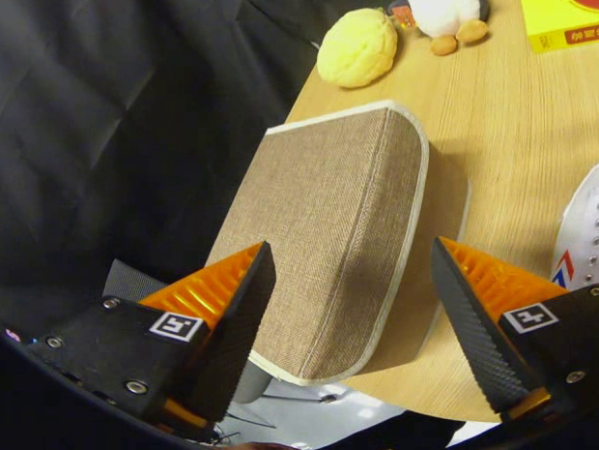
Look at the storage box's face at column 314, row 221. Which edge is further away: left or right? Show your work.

Normal (right, down, forward): (-0.72, -0.27, -0.64)
Result: the left edge

